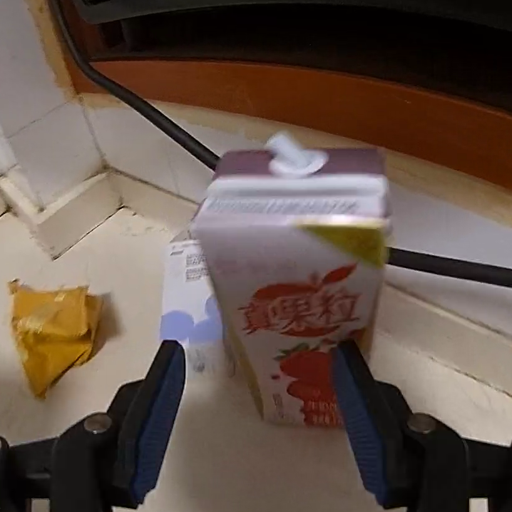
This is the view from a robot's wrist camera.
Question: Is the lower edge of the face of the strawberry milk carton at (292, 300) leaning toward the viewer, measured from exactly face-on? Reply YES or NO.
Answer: NO

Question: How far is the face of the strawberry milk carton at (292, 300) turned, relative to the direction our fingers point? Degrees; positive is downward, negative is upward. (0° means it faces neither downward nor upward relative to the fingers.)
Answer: 29

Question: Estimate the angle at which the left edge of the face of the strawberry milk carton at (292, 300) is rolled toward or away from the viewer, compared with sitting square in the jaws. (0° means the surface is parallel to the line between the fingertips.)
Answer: 10° away from the viewer.

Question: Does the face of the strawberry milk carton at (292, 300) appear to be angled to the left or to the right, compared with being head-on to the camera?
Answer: To the left.

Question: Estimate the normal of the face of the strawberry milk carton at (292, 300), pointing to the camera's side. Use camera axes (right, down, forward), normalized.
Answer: [-0.18, 0.70, -0.69]

